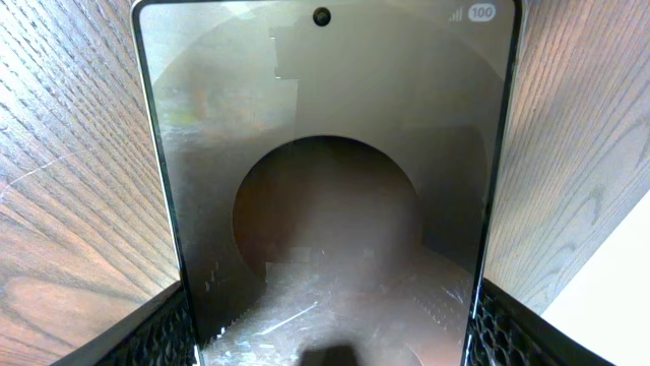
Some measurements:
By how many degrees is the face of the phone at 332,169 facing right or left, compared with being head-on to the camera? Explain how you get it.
Normal (right, down, forward): [-0.09, 0.33, -0.94]
Result: 4° left
